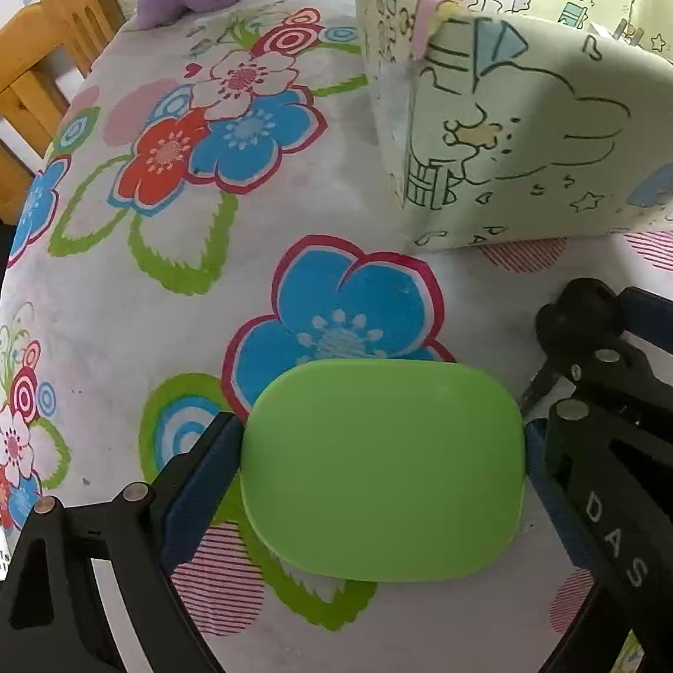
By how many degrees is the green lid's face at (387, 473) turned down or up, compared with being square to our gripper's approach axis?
up by 32 degrees

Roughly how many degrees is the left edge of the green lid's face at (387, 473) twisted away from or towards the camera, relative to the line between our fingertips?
away by 2 degrees

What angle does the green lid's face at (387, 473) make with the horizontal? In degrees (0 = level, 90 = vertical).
2 degrees

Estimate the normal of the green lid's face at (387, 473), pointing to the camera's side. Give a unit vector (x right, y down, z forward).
(-0.13, -0.24, -0.96)

